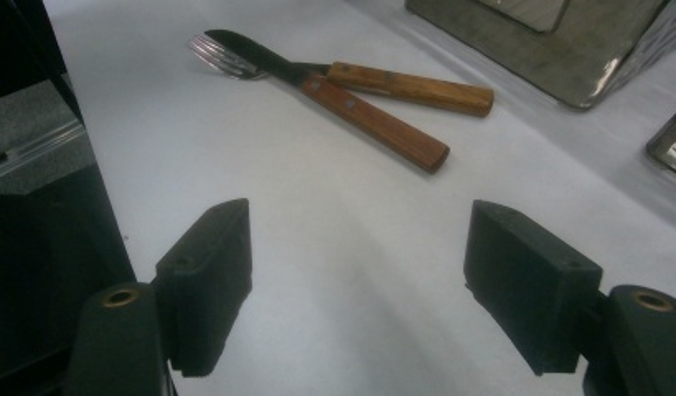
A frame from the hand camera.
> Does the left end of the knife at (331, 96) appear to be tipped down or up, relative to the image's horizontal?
Up.
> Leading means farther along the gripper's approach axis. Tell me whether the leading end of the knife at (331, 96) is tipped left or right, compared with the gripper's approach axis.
Left.
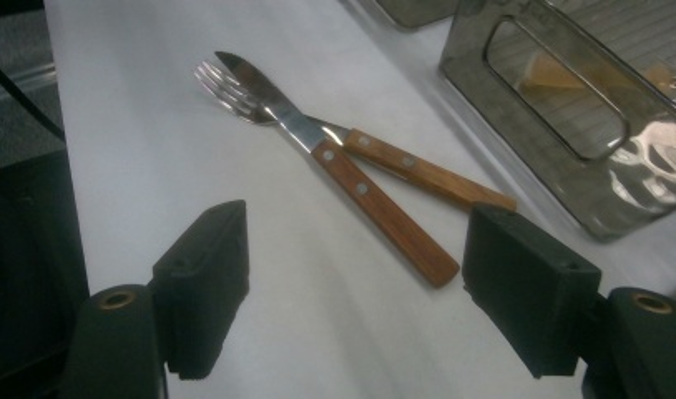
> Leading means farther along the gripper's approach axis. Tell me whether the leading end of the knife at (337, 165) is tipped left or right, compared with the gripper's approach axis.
Left.
